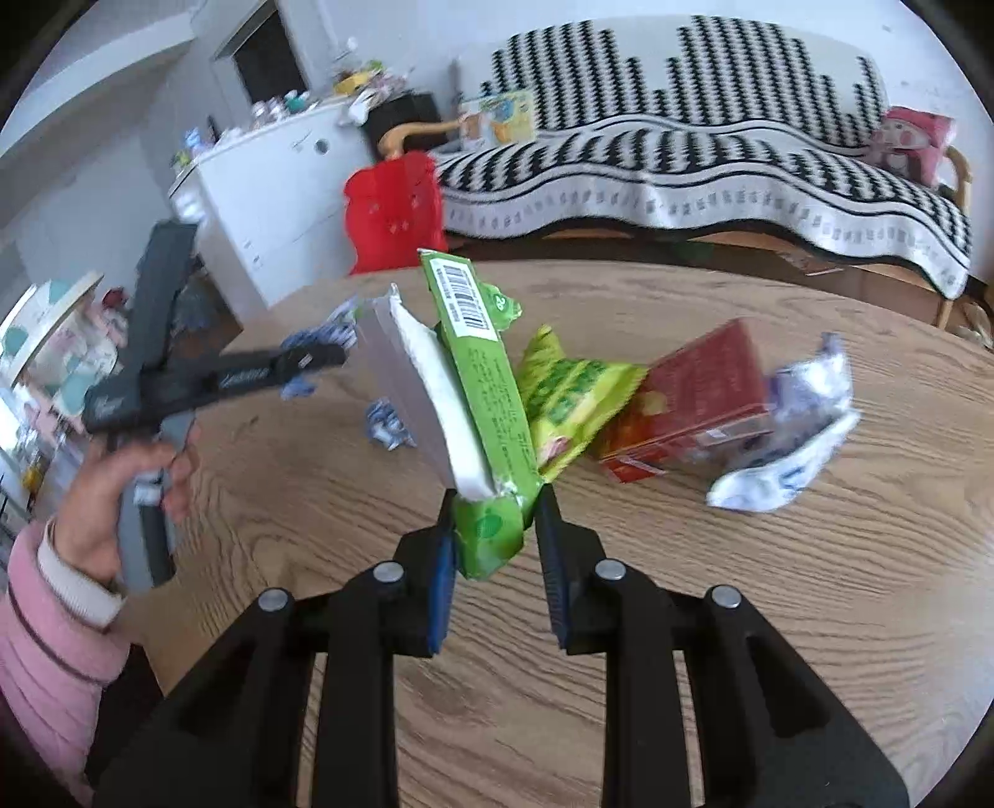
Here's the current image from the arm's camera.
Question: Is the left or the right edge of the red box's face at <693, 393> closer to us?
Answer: right

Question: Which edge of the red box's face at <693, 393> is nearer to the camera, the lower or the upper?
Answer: lower

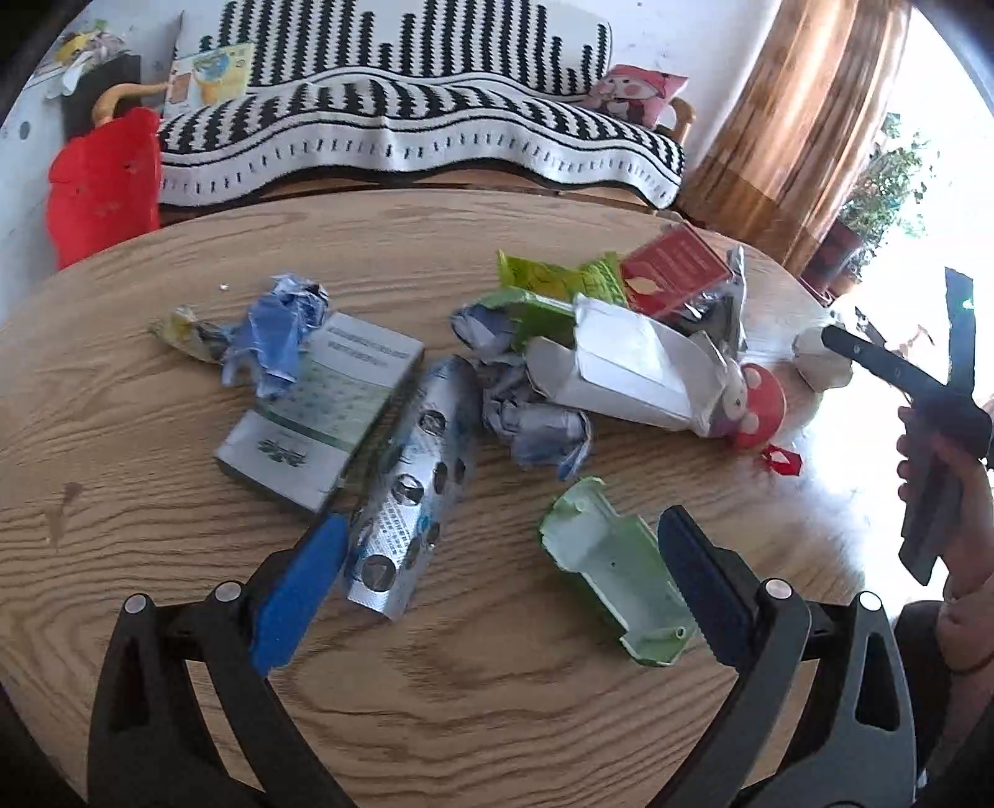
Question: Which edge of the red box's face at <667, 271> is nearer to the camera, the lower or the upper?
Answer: lower

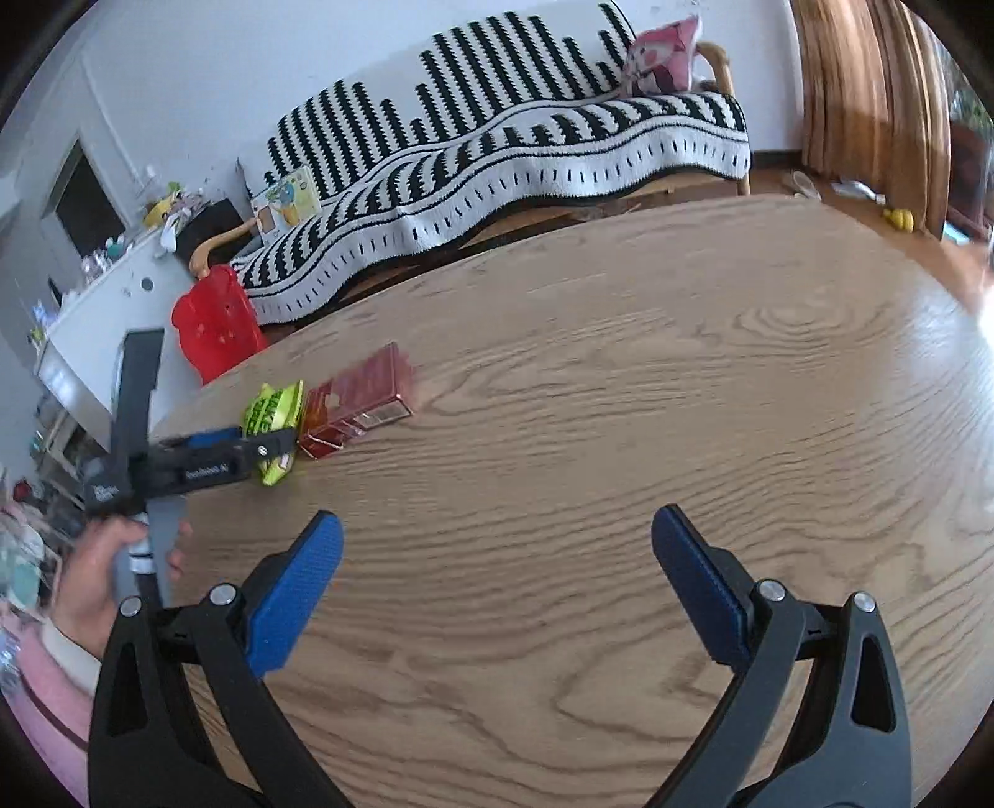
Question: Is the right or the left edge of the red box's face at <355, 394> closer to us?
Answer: right

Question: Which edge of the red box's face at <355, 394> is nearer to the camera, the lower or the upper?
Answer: lower

